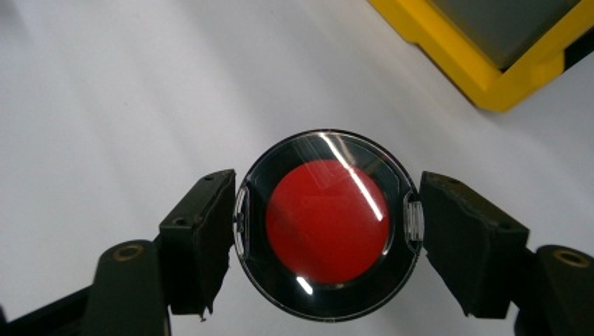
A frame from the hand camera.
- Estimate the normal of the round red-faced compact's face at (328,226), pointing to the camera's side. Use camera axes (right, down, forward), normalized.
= [-0.03, -0.16, -0.99]
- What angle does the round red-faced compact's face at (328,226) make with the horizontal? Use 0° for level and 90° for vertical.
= 5°
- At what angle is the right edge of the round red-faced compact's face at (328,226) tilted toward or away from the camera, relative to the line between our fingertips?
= 2° toward
